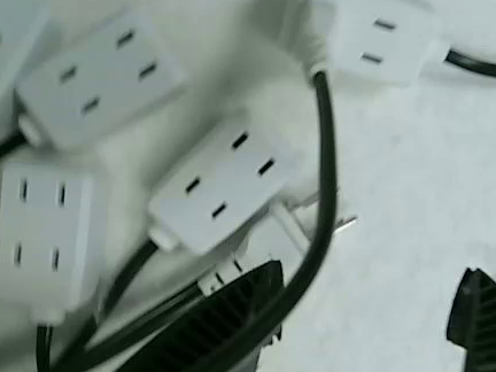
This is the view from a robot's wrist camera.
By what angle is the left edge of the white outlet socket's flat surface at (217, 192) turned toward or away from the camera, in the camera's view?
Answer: toward by 1 degree
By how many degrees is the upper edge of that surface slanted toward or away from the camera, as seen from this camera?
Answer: toward by 10 degrees
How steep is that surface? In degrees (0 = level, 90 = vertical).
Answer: 8 degrees
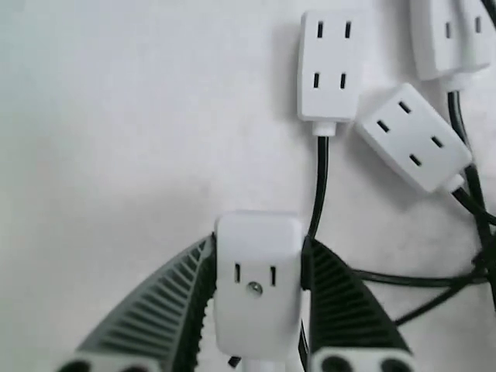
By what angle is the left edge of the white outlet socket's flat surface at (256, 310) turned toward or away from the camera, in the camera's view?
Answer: away by 8 degrees
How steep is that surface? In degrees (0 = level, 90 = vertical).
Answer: 4 degrees
